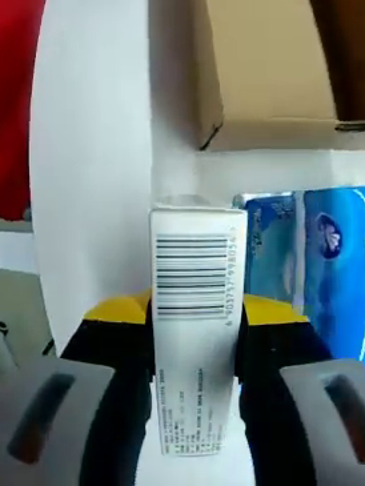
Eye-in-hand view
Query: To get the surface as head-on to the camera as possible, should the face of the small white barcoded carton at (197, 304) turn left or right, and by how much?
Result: turn it 7° left
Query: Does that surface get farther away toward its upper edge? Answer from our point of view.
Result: no
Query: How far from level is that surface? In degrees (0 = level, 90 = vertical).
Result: 1°
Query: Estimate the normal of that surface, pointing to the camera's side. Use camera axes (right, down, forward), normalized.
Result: x=0.07, y=0.19, z=-0.98
